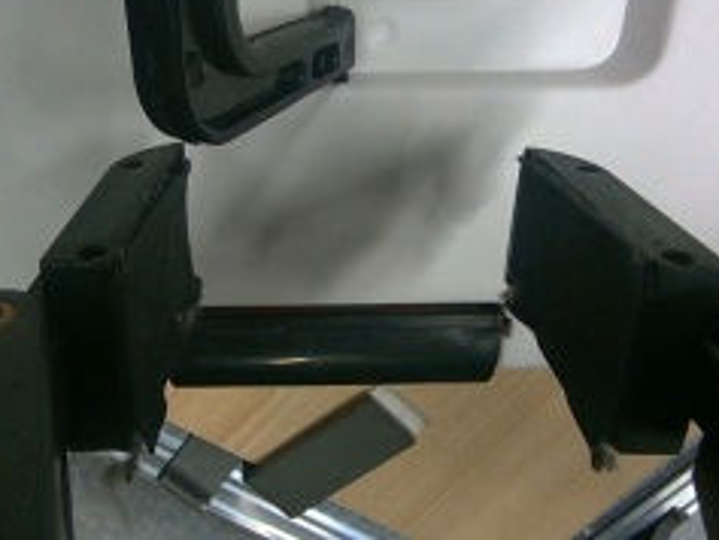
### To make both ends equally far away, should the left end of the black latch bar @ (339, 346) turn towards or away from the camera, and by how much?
Turn it 3° away from the camera

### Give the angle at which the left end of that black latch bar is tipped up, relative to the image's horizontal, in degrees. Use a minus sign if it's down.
0

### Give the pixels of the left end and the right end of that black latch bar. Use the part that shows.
(171, 345) and (513, 346)

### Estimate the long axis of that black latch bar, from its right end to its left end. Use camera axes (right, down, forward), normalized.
x=-1.00, y=0.01, z=-0.08

